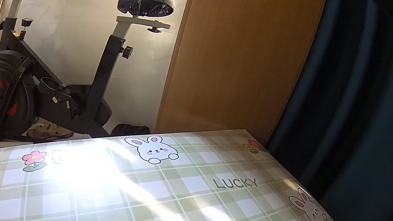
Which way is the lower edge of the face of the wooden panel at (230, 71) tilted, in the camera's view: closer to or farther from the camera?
farther from the camera
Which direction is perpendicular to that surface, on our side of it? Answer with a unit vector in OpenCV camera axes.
x=0.03, y=0.37, z=-0.93
